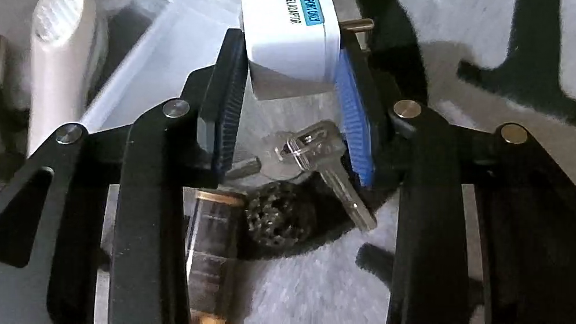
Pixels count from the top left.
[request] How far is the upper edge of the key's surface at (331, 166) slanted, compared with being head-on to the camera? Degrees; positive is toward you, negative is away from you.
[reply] -7
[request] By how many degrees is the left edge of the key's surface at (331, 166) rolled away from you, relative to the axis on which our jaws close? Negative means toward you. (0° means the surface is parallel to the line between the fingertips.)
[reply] 1
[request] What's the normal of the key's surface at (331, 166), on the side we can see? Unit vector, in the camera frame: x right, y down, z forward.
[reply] (-0.01, -0.14, -0.99)
